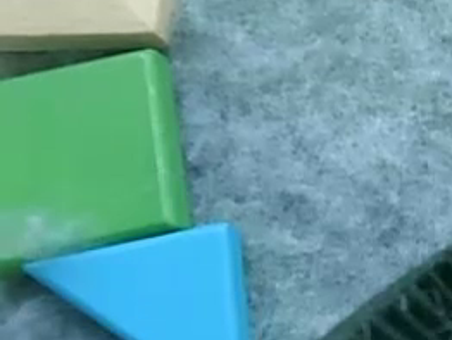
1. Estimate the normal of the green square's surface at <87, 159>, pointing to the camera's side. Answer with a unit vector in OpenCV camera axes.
[-0.34, -0.21, -0.92]
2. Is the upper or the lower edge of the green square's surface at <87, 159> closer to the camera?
the lower edge
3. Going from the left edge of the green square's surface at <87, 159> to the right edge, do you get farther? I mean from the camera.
no
